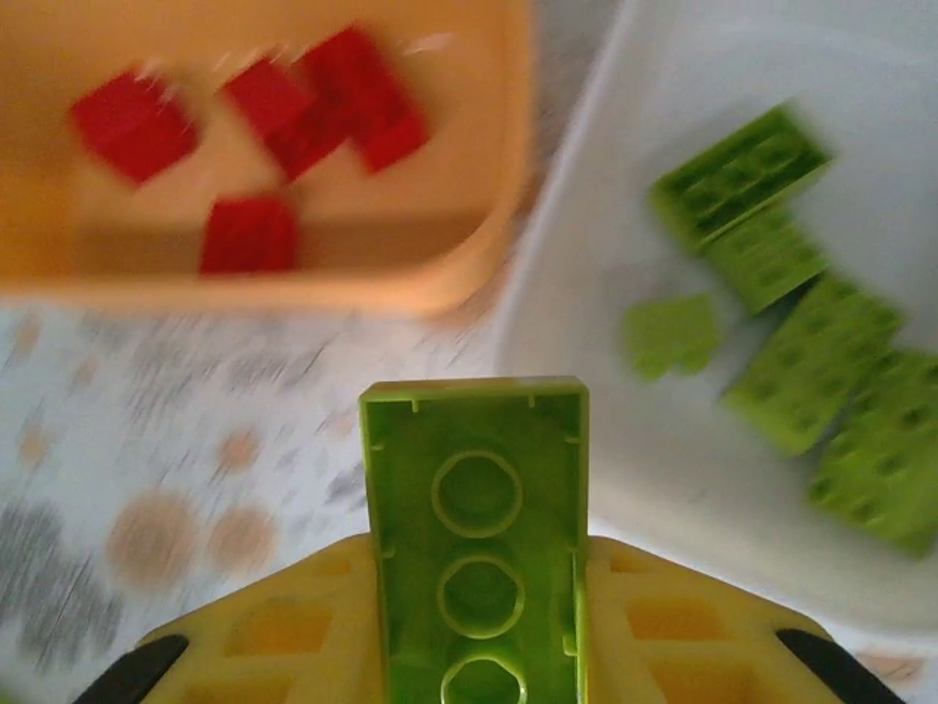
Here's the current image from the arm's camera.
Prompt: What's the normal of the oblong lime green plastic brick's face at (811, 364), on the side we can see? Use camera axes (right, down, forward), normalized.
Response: (-0.14, -0.22, -0.96)

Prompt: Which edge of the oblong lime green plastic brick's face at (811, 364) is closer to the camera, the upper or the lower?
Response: The lower edge.

